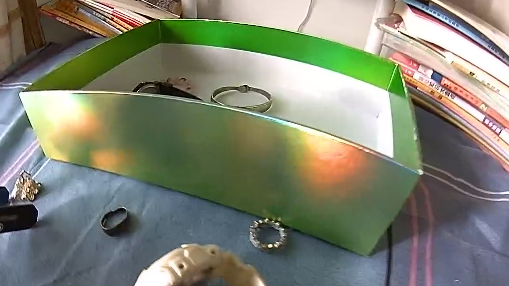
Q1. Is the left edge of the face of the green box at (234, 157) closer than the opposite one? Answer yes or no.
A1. No

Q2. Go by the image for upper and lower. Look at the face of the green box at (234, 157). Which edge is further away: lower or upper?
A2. The lower edge

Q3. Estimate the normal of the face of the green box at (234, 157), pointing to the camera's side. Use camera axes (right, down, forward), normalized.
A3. x=-0.33, y=0.53, z=-0.78

